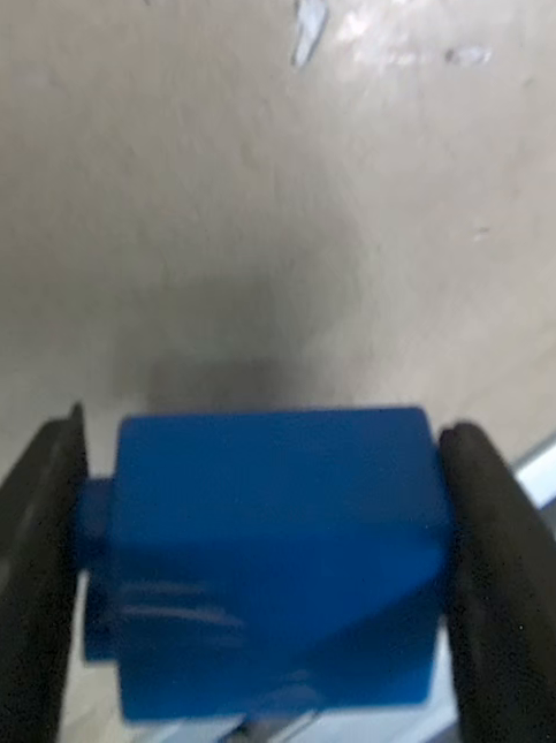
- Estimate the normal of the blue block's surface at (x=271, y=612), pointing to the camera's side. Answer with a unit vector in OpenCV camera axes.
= (0.06, 0.59, -0.80)
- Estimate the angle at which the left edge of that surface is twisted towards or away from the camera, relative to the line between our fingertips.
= Towards the camera by 2 degrees
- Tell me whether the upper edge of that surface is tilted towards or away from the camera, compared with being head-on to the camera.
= Towards the camera
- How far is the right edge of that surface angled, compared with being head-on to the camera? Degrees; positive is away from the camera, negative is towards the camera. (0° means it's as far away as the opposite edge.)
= 5
